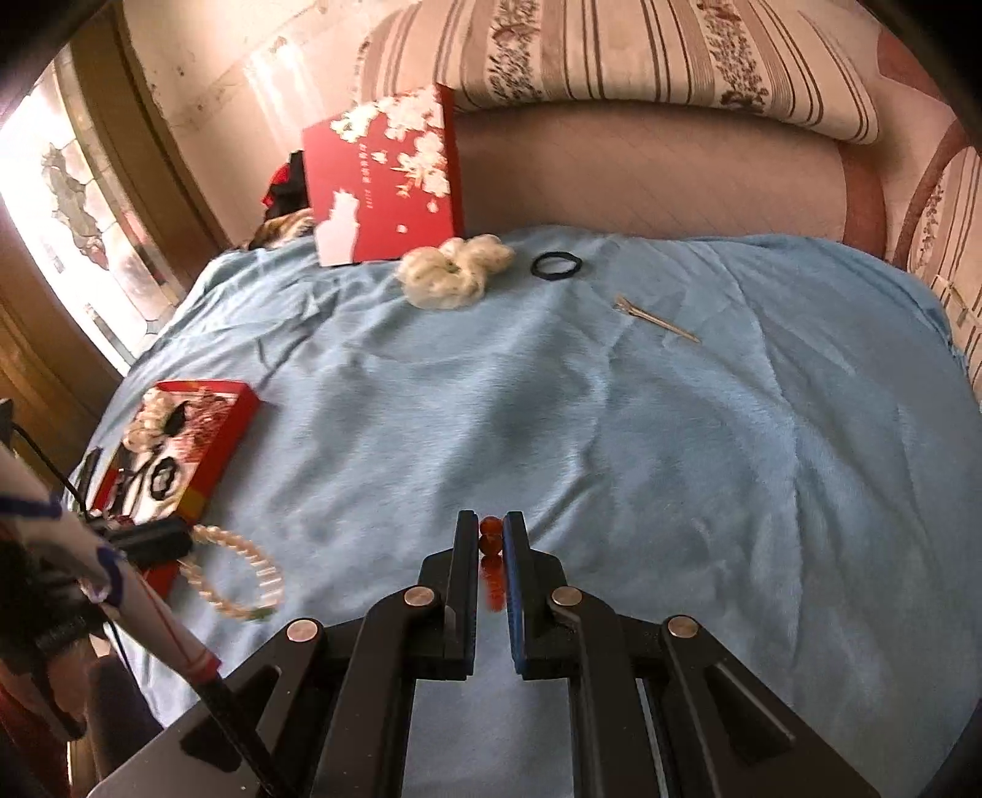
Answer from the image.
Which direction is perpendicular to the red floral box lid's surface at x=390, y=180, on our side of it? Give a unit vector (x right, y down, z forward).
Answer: (-0.33, 0.51, -0.79)
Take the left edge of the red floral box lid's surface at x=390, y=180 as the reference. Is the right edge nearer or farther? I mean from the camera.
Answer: Nearer
